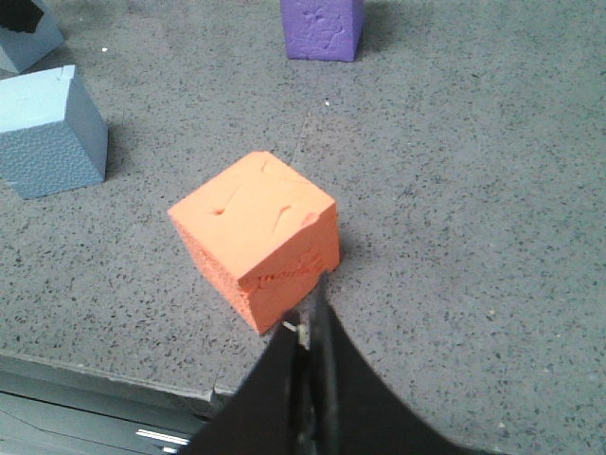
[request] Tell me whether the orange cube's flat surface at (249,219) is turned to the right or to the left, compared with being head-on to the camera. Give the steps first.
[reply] Normal (right, down, forward): [-0.09, -0.61, -0.79]
Result: left
